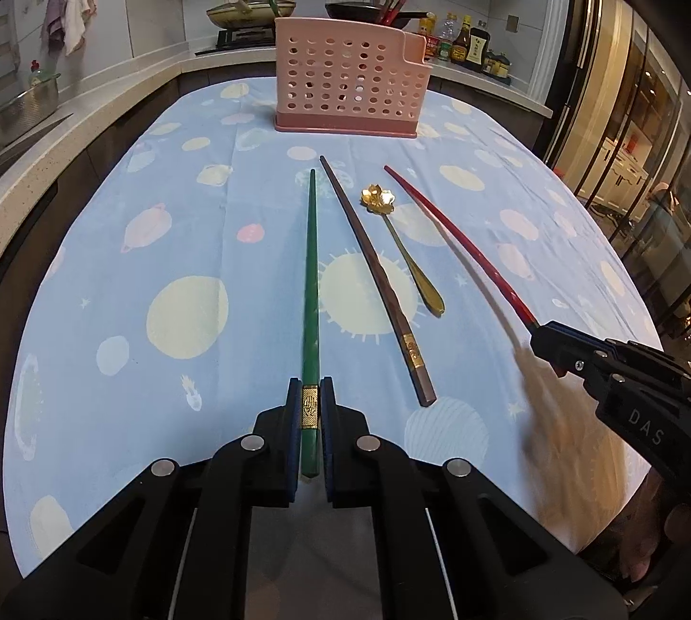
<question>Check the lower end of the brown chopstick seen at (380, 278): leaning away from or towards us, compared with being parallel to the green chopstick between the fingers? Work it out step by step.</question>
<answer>Ends: lower (430, 405); upper (320, 156)
Axis, upper to lower (right, down, forward): x=0.27, y=0.82, z=-0.50
Other ends: lower (310, 477); upper (311, 169)
Other axis, upper to lower: x=0.07, y=0.79, z=-0.60
Result: Away from us</answer>
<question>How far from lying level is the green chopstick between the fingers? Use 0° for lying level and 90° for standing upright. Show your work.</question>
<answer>Ends: lower (310, 477); upper (311, 169)
Axis, upper to lower (right, down, forward): x=0.07, y=0.79, z=-0.60
Up: x=0.14, y=-0.54, z=-0.83
Result: 4°</answer>
